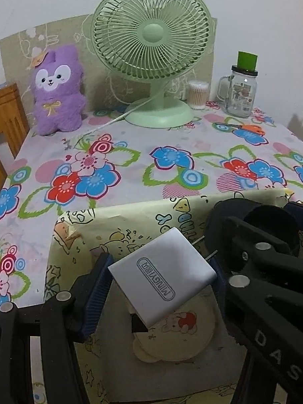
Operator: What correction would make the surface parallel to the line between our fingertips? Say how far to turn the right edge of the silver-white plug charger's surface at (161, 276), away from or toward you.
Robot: Turn it 1° toward me
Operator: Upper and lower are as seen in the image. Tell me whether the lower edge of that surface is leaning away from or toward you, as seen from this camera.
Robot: Toward
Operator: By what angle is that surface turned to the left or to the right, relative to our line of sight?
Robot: 2° right
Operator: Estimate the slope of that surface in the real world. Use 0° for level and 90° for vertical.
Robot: 6°
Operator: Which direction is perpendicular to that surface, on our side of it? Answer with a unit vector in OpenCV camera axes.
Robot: x=-0.01, y=-0.61, z=-0.80
